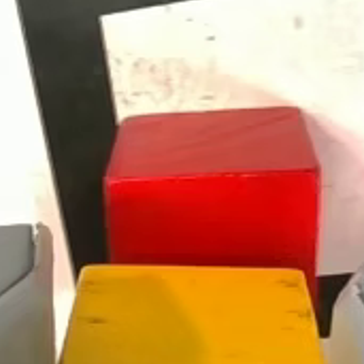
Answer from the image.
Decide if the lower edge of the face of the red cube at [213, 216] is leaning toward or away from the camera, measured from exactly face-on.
Away
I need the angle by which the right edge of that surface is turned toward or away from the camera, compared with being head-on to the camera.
Toward by 1°
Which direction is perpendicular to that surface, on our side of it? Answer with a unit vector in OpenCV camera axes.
(-0.04, 0.26, -0.97)
